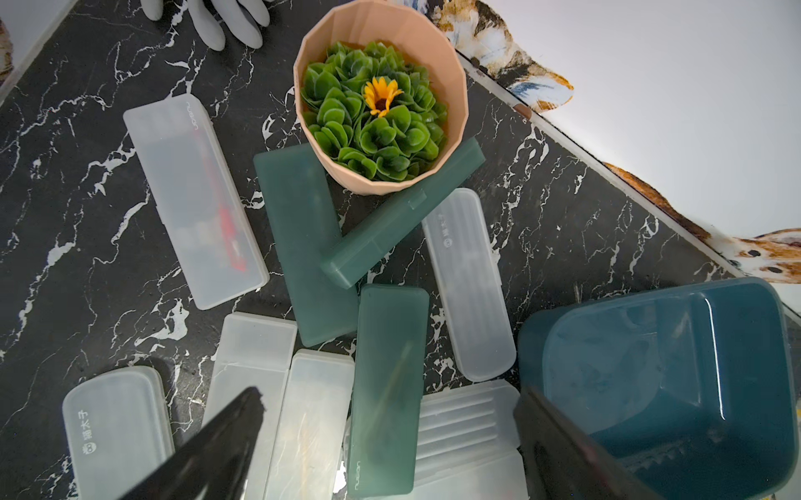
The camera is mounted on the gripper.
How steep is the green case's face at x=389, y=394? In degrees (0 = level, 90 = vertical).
4°.
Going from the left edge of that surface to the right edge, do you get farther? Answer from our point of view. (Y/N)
Y
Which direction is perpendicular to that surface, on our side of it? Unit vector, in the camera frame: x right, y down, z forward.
[0.24, -0.07, -0.97]
